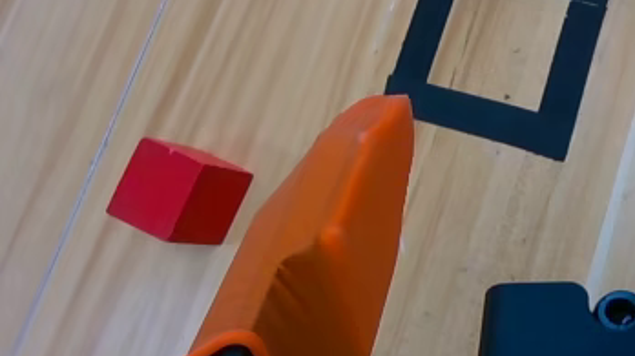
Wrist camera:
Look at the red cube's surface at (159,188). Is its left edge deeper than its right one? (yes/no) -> Yes
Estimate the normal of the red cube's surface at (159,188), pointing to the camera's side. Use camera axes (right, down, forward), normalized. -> x=-0.49, y=-0.11, z=-0.87
